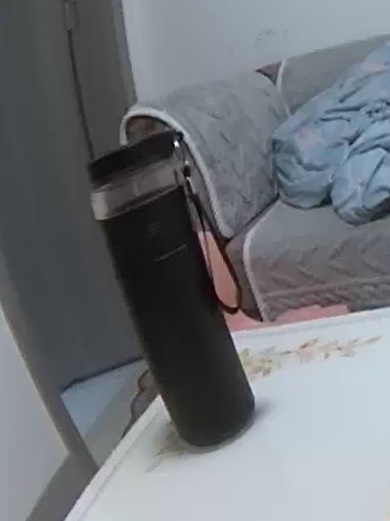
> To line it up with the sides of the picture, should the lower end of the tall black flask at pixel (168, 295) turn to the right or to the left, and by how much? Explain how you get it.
Ends: lower (225, 440); upper (126, 146)
Result: Turn it left by 19°
